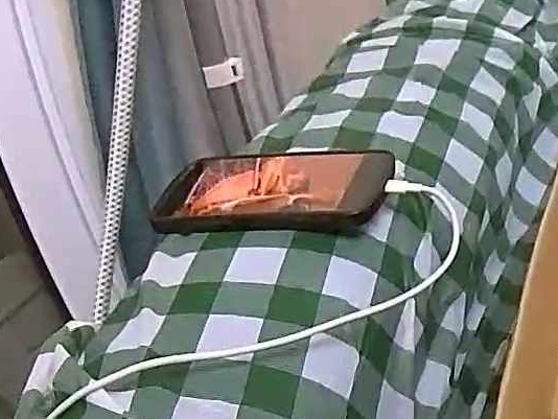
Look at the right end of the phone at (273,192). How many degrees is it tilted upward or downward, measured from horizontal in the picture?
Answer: up by 3°
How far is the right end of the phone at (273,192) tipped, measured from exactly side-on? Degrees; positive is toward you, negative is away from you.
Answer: 22
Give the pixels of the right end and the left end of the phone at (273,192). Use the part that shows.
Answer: (396,189) and (152,200)
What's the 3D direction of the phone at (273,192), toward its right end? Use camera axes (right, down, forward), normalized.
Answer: [0.93, 0.00, -0.36]
